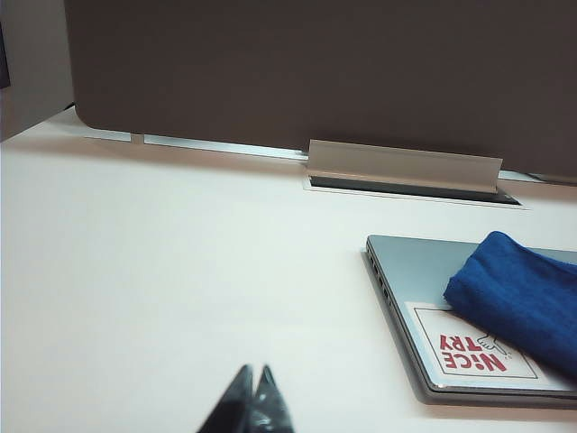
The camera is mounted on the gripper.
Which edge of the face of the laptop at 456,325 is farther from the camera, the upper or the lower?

upper

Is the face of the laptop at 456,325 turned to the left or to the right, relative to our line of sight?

right

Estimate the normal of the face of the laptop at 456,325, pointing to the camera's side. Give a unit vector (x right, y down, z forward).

x=0.12, y=-0.89, z=-0.44

